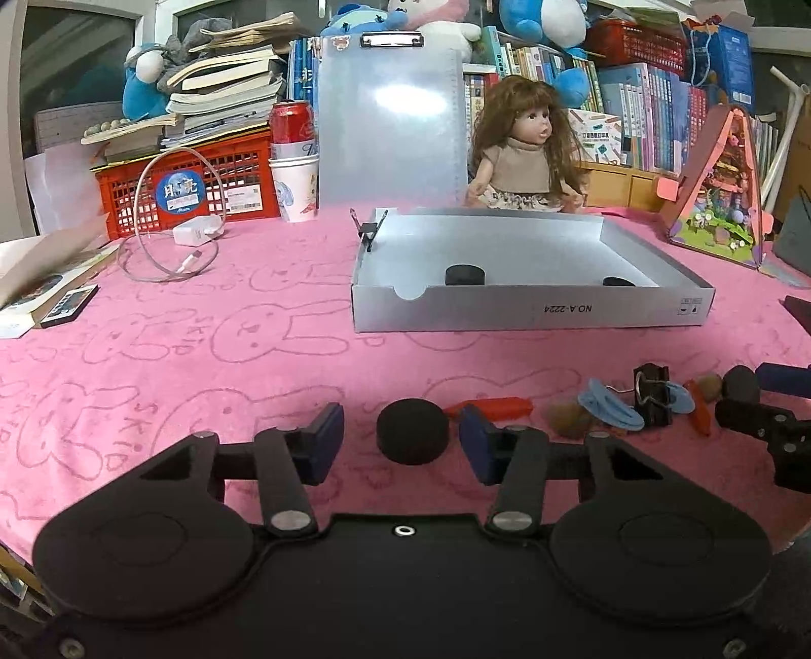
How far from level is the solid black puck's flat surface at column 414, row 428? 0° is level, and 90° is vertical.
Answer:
2°
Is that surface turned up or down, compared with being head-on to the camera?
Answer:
up
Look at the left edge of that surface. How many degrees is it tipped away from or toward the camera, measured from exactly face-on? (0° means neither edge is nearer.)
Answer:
0°
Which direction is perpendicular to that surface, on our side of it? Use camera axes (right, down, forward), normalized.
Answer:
(-0.02, -0.84, -0.55)
